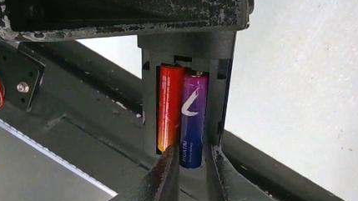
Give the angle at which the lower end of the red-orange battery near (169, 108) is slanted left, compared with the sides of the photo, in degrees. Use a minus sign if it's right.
3
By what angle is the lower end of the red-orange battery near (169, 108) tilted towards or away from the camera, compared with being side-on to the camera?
25 deg away
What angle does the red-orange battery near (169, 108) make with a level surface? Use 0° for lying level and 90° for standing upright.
5 deg
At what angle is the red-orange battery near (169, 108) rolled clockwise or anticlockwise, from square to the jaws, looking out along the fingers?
6 deg clockwise
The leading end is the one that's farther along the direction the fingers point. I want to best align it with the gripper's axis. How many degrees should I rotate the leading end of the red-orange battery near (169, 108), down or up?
turn it 65 deg down
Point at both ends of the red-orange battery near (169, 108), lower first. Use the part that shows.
(167, 151) and (172, 65)
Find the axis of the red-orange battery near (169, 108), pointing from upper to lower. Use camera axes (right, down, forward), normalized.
[-0.06, 0.92, 0.40]
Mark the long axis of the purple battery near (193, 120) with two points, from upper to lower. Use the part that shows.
(196, 72) and (190, 168)
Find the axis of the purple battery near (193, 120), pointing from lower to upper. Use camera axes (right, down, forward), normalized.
[0.04, -0.94, -0.33]
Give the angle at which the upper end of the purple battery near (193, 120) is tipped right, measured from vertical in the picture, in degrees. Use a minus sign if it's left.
3
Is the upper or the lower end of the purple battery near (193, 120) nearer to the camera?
upper
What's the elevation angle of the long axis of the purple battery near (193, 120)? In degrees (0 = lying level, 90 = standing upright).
1 deg
